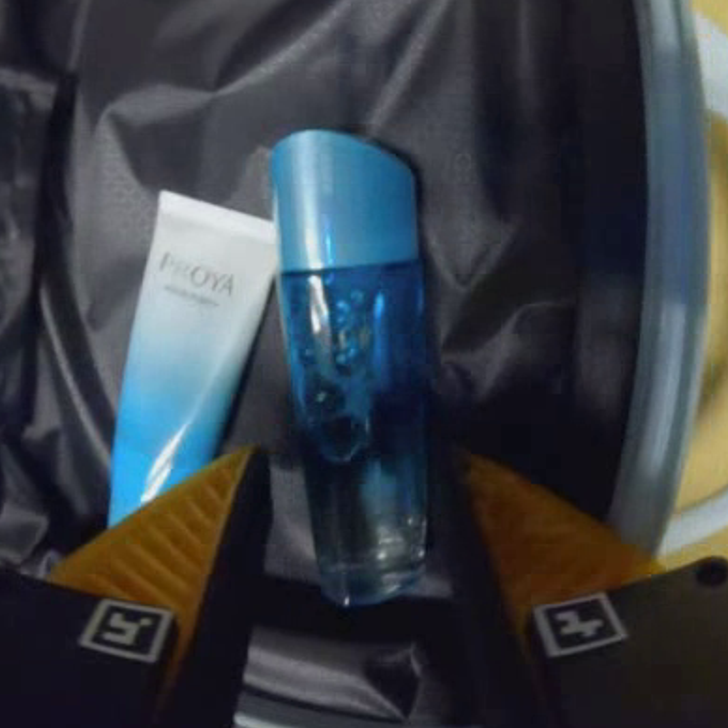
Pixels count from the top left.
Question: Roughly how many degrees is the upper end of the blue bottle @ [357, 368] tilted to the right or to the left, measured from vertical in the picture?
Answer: Left by 4°.

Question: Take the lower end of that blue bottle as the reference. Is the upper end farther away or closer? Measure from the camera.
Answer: Closer.

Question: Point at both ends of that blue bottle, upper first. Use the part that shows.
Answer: [340, 129] and [375, 603]

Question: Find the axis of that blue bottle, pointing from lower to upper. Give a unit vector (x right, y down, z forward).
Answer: [-0.06, -0.97, -0.24]

